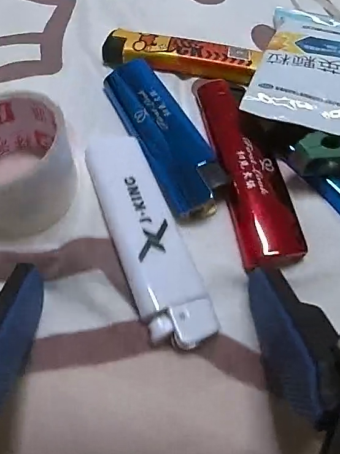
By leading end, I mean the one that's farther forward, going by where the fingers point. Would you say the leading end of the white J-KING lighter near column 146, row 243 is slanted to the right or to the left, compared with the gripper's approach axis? Left.
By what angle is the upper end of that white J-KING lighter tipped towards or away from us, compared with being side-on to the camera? Away by 28°.
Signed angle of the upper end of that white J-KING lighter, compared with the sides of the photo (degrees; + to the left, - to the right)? 22
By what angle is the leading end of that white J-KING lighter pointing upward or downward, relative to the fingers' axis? Up by 37°.
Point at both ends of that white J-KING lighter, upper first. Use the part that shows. column 103, row 136 and column 190, row 348
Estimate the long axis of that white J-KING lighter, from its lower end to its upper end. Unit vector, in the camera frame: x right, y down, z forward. [-0.37, -0.82, 0.44]
